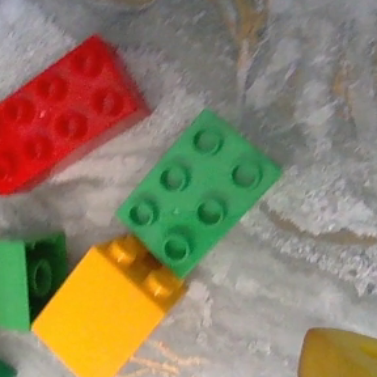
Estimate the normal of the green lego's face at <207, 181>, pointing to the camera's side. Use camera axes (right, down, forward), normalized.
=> x=-0.23, y=0.05, z=-0.97
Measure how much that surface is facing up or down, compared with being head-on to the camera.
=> 2° down.
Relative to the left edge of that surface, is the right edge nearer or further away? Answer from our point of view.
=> Nearer.
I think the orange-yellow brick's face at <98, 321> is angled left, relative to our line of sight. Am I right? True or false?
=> True.
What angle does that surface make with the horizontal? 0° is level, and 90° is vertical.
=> 1°.
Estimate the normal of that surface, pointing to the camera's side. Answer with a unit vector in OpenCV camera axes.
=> x=-0.22, y=0.05, z=-0.97
